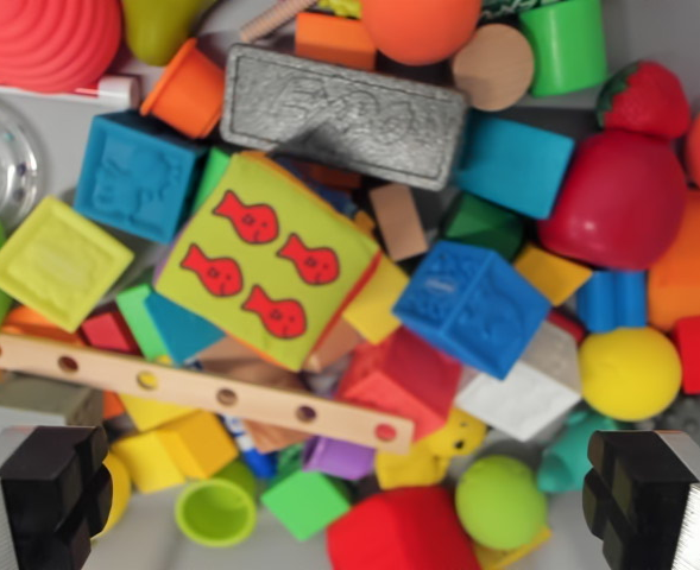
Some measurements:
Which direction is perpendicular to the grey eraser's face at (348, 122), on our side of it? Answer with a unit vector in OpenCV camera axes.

(-0.21, 0.33, -0.92)

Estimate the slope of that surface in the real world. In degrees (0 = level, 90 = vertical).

13°.

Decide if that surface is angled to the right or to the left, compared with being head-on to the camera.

Left.

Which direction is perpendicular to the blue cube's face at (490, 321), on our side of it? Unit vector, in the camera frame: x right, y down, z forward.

(0.40, 0.19, -0.90)

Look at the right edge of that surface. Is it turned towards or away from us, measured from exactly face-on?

Away.

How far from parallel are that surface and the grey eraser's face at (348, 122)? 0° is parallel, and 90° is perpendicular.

36°.

